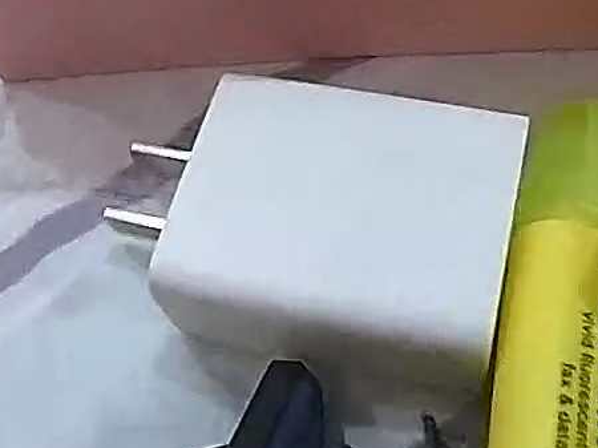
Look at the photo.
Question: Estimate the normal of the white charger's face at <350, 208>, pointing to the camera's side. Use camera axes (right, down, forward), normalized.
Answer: x=-0.16, y=-0.45, z=-0.88

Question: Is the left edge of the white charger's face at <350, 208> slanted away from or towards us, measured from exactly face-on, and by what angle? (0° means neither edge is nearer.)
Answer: away from us by 7 degrees

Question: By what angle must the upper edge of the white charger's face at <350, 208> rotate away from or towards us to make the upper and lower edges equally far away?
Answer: turn it towards us by 28 degrees

